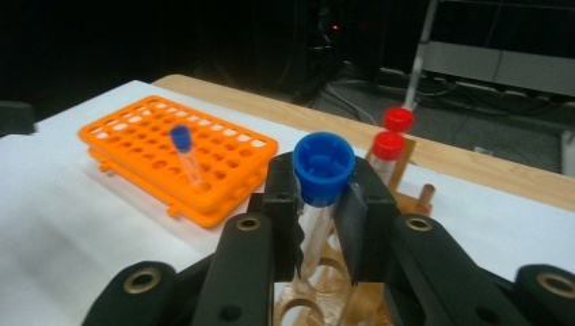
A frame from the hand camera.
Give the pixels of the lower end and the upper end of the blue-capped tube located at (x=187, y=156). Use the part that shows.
(x=198, y=186) and (x=177, y=125)
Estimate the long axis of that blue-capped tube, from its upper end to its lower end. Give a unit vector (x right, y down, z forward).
(0.01, 0.70, 0.71)
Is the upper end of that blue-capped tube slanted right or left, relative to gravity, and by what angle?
2° left.
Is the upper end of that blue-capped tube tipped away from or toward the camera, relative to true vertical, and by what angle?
6° toward the camera.
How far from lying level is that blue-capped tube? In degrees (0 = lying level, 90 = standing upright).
84°.
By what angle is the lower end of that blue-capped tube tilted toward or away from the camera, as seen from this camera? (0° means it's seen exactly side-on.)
42° away from the camera.
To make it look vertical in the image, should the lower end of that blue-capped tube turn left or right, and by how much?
Turn it 19° left.
